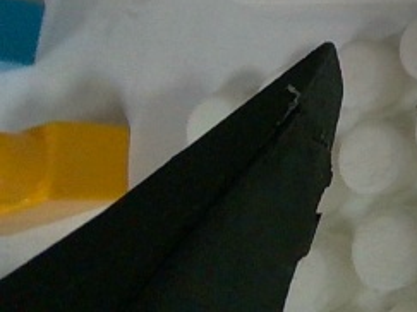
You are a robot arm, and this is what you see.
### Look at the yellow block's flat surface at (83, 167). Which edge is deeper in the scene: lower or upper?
the upper edge

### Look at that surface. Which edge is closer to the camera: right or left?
the left edge

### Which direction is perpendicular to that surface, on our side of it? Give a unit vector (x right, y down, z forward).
x=0.75, y=-0.31, z=-0.59

